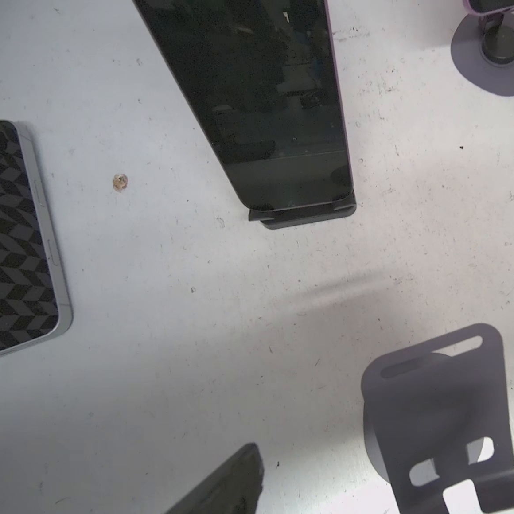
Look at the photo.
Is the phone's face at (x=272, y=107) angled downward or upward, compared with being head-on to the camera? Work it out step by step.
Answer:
Normal (right, down, forward): (-0.03, 0.77, -0.64)
Result: Down
